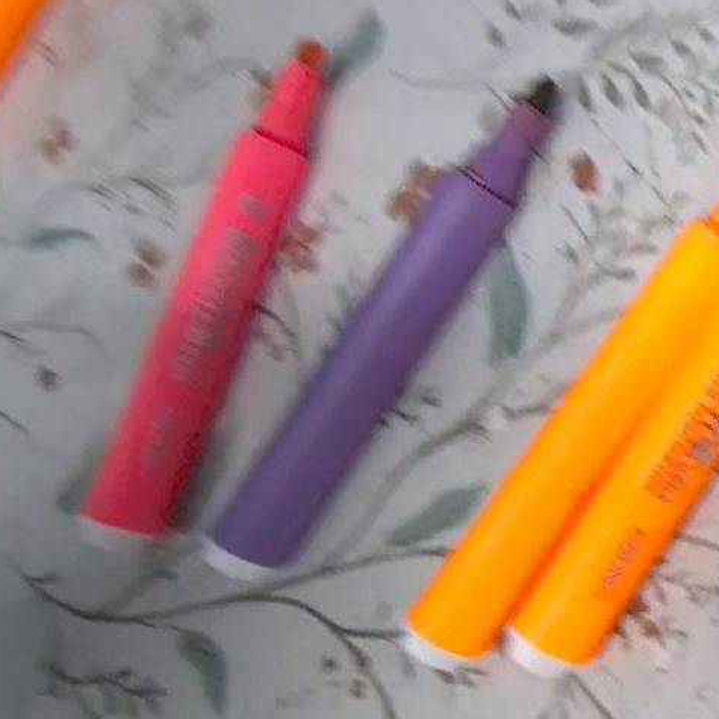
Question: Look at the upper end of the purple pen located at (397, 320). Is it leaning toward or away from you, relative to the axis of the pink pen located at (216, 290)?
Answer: Toward

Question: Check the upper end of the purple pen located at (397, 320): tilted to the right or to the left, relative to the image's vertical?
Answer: Right

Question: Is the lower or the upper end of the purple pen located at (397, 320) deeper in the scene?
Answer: Lower

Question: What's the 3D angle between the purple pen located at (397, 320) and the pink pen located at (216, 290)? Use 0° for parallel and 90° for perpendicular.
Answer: 17 degrees

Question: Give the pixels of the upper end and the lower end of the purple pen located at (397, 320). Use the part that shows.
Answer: (550, 82) and (232, 576)

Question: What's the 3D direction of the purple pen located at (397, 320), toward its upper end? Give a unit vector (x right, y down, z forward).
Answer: (0.50, -0.83, -0.25)

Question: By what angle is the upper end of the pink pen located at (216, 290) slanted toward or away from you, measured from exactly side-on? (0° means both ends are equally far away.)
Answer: 1 degree away

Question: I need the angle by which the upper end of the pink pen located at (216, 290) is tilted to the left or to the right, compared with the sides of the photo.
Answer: 22 degrees right

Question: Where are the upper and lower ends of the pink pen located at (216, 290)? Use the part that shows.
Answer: (317, 43) and (113, 545)

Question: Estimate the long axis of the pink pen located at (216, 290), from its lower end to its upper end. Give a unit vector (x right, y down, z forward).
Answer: (0.36, -0.93, 0.00)

